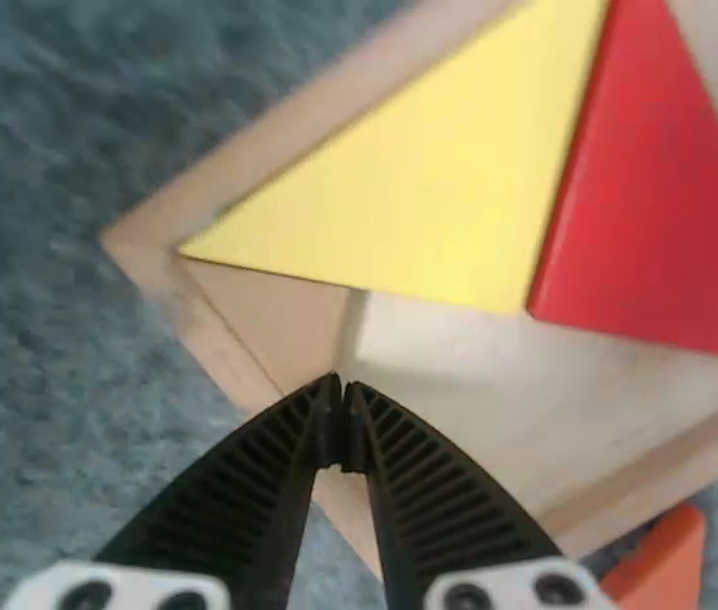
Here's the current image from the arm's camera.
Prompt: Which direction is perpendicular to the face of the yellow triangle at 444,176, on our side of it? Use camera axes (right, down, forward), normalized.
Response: [0.04, 0.26, -0.97]

